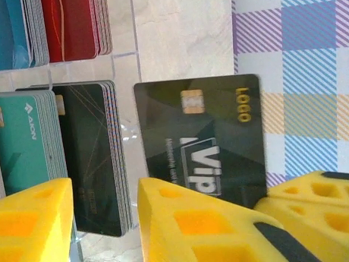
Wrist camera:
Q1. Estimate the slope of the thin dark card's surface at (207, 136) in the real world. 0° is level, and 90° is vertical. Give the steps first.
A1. Normal (right, down, forward): [-0.13, 0.37, -0.92]
Up: [0.89, 0.09, -0.45]
Result: 70 degrees

